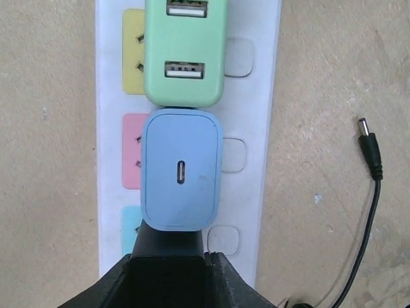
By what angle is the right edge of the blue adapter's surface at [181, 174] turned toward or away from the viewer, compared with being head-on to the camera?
Away by 1°.

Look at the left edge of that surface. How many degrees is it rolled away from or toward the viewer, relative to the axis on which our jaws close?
Toward by 3°.

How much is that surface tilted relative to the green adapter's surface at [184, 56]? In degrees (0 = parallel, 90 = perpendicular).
6°.

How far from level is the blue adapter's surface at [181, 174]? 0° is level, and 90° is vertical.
5°.

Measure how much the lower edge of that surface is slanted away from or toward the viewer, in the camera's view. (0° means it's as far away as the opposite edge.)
Away by 7°.

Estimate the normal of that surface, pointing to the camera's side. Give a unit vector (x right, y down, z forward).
[0.09, 0.07, -0.99]

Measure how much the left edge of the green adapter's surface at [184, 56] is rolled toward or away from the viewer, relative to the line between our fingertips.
Away by 2°.

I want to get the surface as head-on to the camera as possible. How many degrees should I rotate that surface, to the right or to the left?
Turn it right by 3°.

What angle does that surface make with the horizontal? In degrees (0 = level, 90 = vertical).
6°.

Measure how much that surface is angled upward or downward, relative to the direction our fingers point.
Up by 34°.

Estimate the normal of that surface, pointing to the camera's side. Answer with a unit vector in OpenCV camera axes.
[0.00, 0.13, -0.99]

